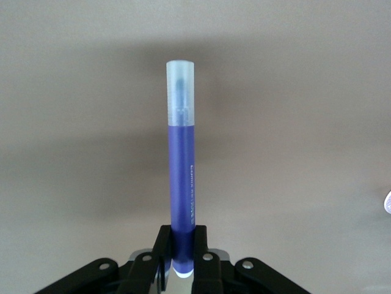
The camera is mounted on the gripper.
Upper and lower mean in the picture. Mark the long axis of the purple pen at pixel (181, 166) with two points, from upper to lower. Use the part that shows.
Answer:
(179, 60) and (183, 277)
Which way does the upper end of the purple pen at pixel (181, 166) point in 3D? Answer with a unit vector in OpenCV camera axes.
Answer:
x=-0.01, y=-1.00, z=-0.10
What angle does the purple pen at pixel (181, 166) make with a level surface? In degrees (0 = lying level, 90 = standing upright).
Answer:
23 deg
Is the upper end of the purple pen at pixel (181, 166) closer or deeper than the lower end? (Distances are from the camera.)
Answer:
Closer
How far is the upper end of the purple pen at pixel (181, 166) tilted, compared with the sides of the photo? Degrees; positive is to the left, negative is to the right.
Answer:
1
